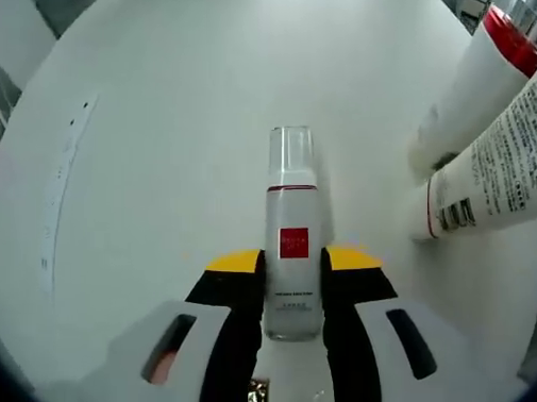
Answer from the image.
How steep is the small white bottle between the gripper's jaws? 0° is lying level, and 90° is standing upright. 5 degrees.
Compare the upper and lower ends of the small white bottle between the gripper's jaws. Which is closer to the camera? Lower.
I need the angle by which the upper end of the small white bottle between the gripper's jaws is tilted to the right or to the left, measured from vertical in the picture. 1 degree left.
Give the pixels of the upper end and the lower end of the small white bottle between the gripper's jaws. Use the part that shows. (290, 126) and (293, 341)
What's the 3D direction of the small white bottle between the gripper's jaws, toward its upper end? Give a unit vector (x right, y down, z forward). [0.02, -0.95, 0.31]
